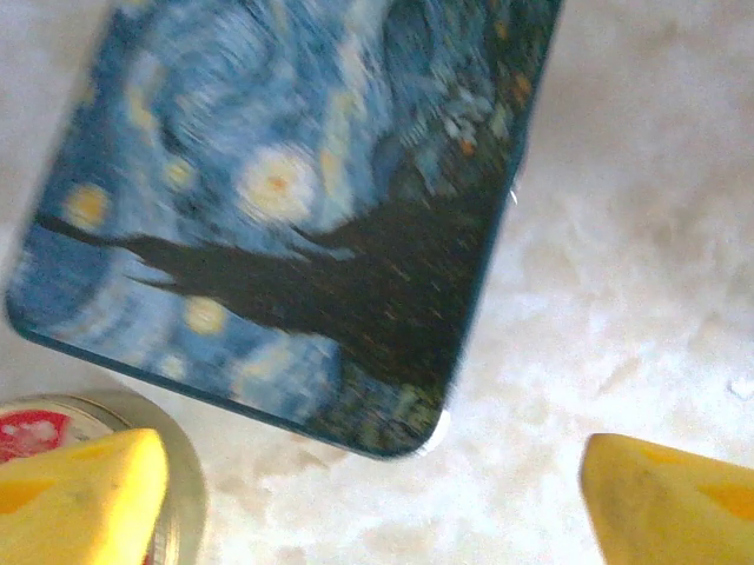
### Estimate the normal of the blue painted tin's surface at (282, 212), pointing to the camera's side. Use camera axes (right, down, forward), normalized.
[-0.06, -0.13, -0.99]

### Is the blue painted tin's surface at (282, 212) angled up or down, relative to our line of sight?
up

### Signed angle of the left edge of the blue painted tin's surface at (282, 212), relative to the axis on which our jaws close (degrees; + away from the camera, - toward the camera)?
4

